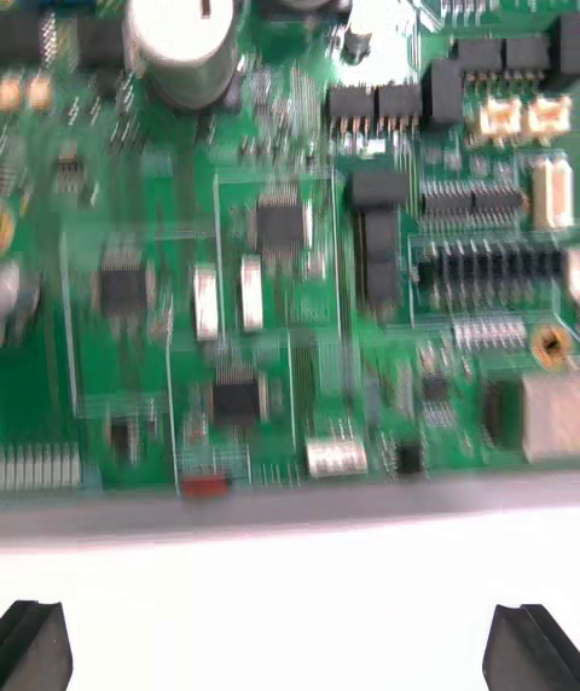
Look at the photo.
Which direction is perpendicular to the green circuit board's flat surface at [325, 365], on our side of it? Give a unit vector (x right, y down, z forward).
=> (0.05, 0.00, -1.00)
